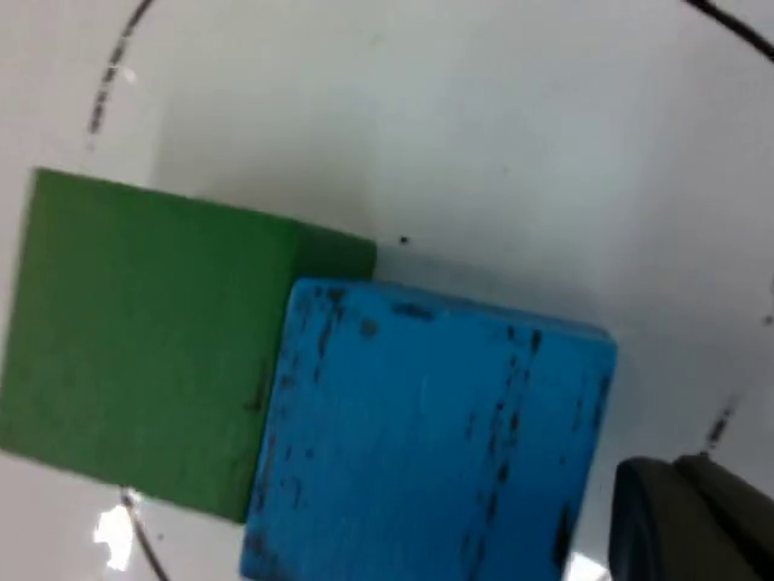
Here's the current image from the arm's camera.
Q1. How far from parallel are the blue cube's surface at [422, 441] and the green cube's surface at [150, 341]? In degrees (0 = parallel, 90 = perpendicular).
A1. 2°

